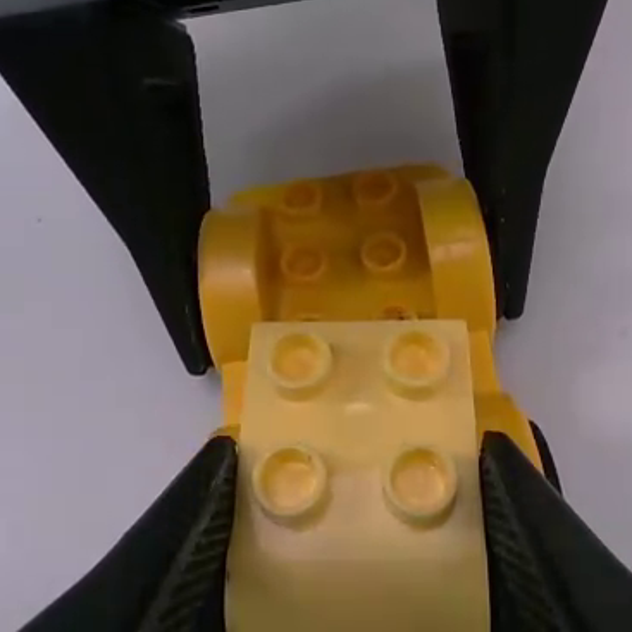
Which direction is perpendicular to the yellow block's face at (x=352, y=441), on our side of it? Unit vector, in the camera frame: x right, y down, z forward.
[-0.09, -0.45, -0.89]
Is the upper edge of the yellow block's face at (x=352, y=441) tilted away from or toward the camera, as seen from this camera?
away from the camera
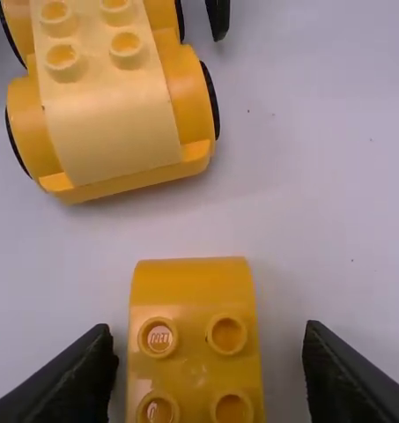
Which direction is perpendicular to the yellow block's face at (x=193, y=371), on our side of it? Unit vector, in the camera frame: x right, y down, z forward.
[-0.03, -0.32, -0.95]
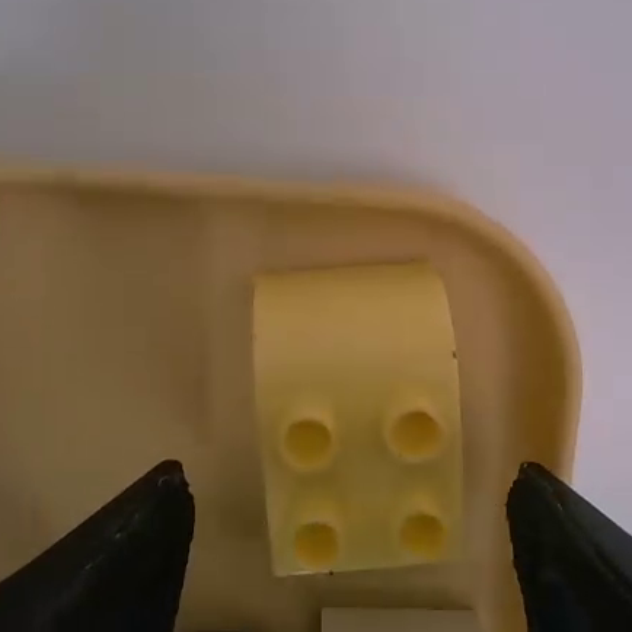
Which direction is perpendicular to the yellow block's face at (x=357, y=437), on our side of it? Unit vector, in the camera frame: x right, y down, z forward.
[-0.05, 0.00, -1.00]
